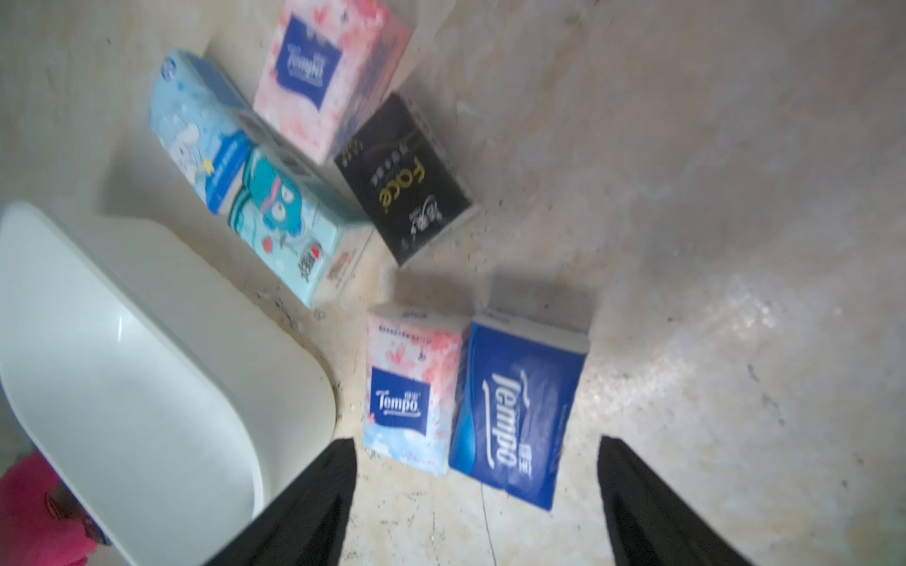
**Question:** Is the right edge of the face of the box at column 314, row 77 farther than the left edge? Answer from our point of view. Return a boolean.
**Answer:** false

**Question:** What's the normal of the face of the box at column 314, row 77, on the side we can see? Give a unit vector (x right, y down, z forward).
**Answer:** [-0.30, 0.22, -0.93]

